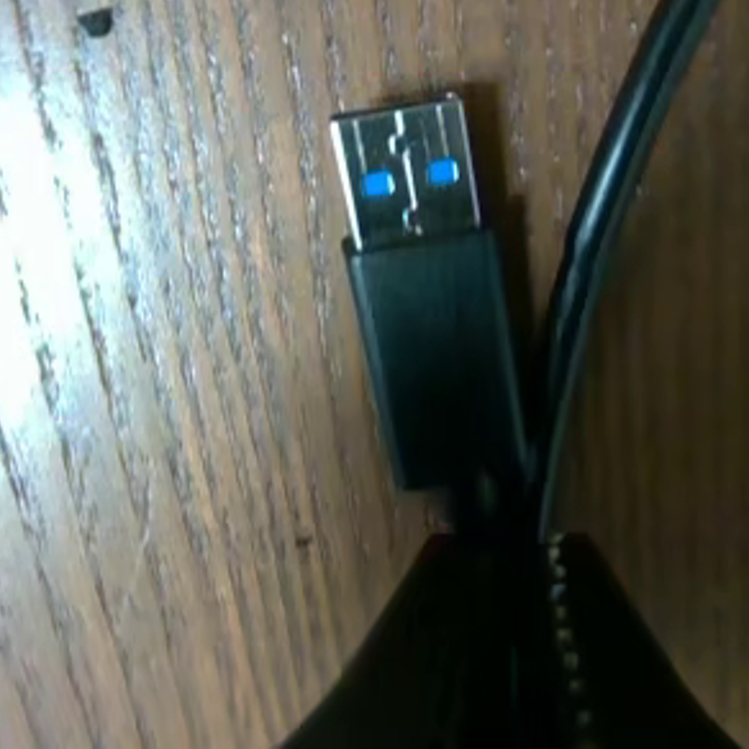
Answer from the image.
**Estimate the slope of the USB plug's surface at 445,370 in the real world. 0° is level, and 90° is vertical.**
4°.

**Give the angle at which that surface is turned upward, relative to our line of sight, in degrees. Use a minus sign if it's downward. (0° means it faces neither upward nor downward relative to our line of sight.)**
-22

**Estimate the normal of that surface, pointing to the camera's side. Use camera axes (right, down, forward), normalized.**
[-0.04, 0.38, -0.92]

